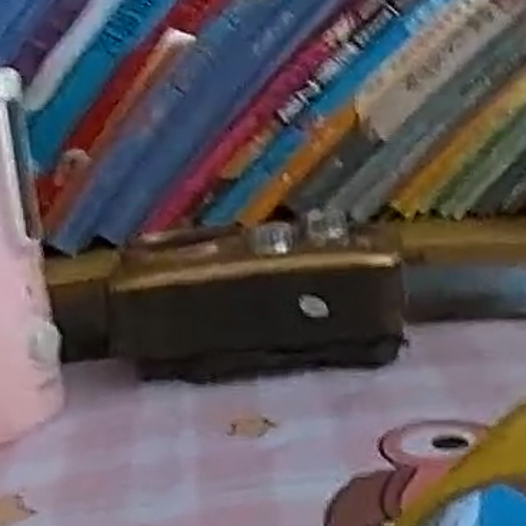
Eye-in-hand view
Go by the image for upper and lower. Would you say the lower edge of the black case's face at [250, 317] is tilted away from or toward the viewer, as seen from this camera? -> away
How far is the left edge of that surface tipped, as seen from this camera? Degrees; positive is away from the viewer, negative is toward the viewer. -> 3
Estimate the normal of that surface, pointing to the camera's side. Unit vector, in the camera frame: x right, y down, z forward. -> (-0.04, 0.12, -0.99)
